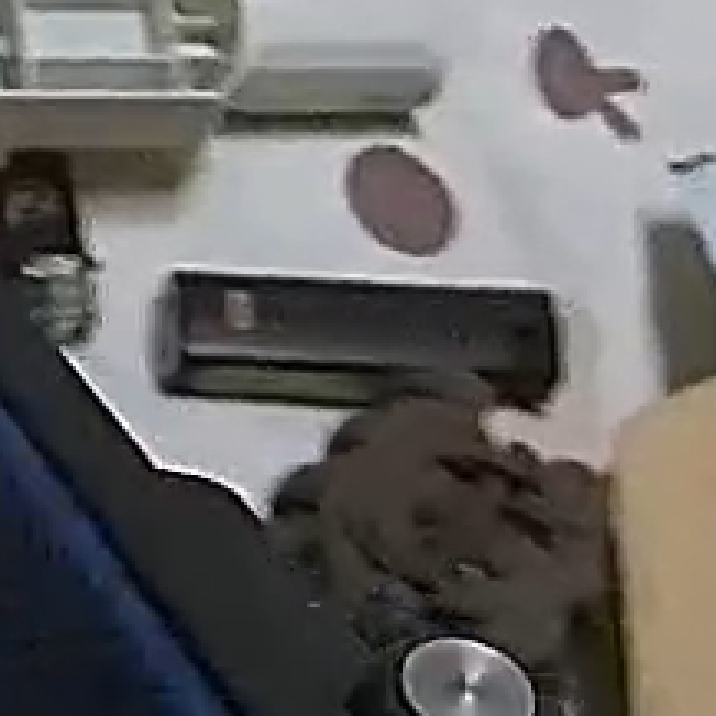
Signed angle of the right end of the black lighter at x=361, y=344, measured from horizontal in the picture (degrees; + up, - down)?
0
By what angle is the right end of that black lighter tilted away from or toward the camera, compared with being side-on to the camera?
Away by 18 degrees
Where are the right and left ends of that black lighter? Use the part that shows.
x=566, y=343 and x=155, y=340
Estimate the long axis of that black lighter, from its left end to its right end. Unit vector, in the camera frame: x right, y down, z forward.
x=0.95, y=0.05, z=0.31
